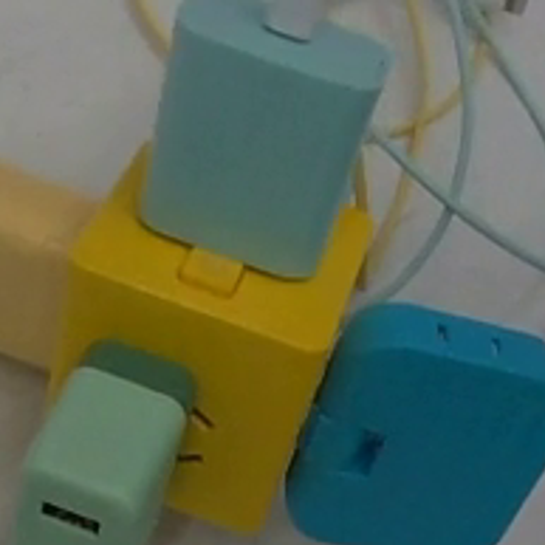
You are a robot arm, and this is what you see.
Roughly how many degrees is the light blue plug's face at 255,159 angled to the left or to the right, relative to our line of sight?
9° to the left

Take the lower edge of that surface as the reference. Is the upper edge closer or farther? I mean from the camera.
closer

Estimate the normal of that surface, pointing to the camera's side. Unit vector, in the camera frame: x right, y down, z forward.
x=-0.13, y=0.44, z=-0.89

